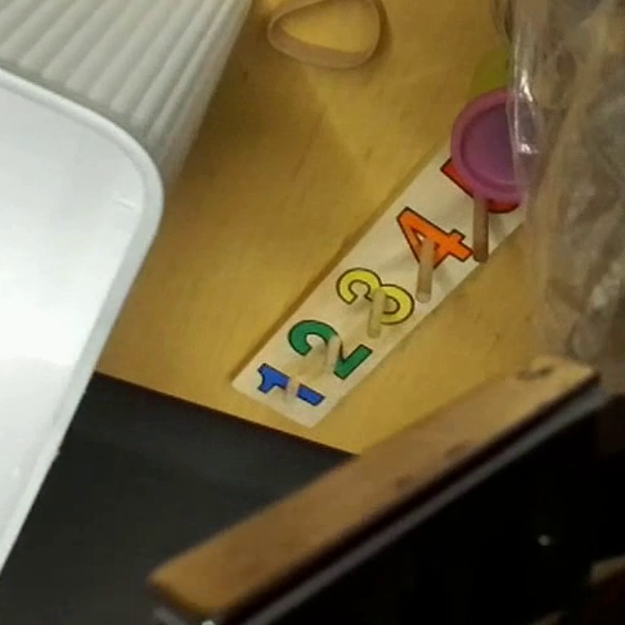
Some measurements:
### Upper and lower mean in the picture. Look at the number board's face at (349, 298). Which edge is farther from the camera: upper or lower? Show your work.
Normal (right, down, forward): (-0.25, 0.61, -0.76)
Result: lower

